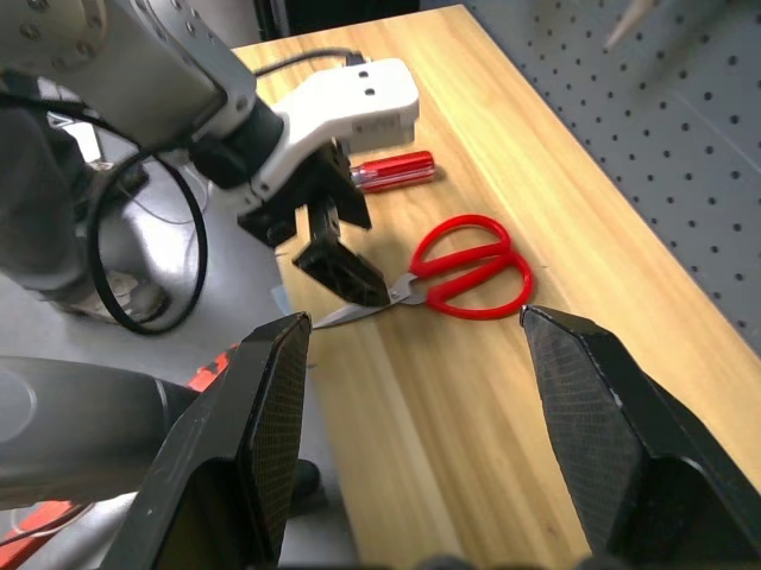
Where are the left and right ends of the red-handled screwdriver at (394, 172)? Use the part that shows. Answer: (353, 182) and (435, 163)
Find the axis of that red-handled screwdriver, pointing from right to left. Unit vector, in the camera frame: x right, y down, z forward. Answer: (-0.97, 0.23, -0.04)
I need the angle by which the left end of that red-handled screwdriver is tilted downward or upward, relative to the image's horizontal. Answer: Down by 13 deg.
